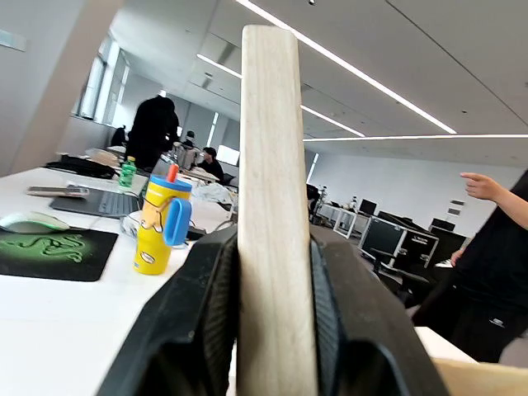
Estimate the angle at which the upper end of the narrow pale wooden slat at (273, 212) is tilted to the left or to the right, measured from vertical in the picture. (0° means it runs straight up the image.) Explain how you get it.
Ends: upper (268, 25); lower (277, 395)
Result: 1° left

